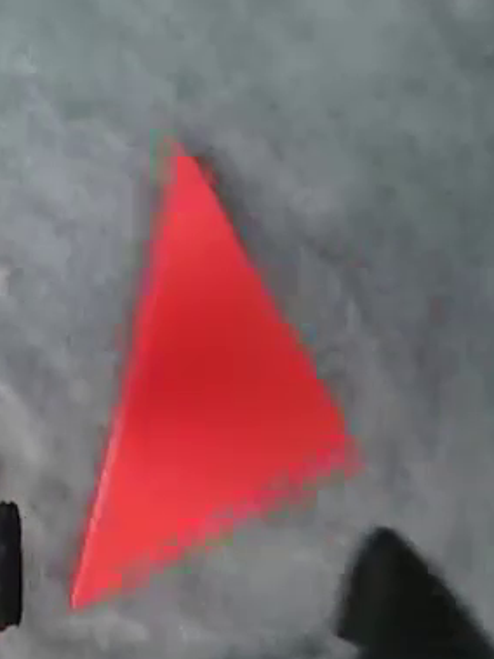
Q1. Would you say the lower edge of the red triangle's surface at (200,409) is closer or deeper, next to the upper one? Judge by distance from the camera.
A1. Deeper.

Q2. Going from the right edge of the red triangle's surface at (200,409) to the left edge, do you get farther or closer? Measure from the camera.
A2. Closer.

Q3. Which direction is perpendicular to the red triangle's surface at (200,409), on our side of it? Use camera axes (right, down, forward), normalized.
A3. x=0.23, y=0.23, z=-0.95

